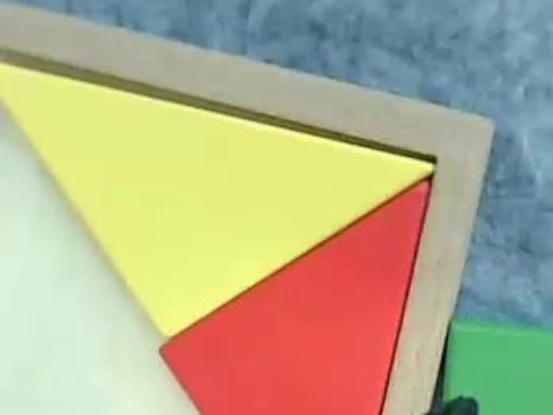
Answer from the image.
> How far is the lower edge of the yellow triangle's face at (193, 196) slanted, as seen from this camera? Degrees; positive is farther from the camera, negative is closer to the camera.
-2
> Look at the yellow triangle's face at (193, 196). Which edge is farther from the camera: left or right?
left
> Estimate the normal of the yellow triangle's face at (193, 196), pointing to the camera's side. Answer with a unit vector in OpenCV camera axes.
x=-0.33, y=-0.02, z=-0.94
